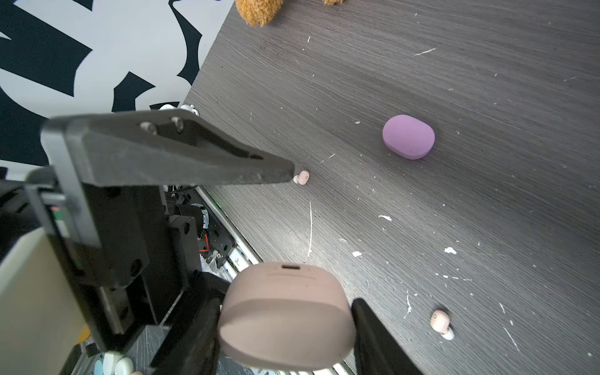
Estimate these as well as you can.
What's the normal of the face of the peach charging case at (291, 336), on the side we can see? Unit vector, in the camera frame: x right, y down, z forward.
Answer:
[0.06, 0.25, -0.97]
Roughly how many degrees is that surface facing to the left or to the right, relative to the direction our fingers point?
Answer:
0°
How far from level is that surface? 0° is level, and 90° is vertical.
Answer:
36°
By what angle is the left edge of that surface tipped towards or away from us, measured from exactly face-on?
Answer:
2° towards
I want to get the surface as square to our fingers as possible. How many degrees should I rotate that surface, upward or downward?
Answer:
Turn it 12° down
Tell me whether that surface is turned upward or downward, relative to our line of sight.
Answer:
Down
